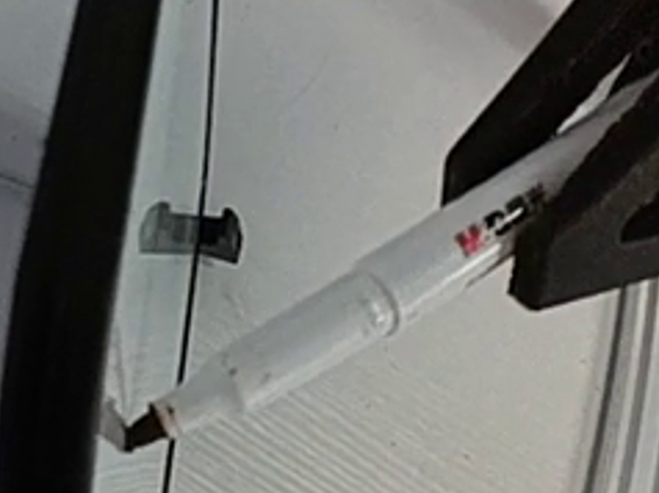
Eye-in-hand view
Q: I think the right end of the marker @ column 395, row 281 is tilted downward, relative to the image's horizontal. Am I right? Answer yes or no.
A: no
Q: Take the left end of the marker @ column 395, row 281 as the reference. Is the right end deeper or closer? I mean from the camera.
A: deeper
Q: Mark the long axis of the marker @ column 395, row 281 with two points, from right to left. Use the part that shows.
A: column 648, row 88 and column 128, row 453
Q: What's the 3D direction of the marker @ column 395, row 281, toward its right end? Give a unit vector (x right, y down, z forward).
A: (0.79, -0.52, 0.32)
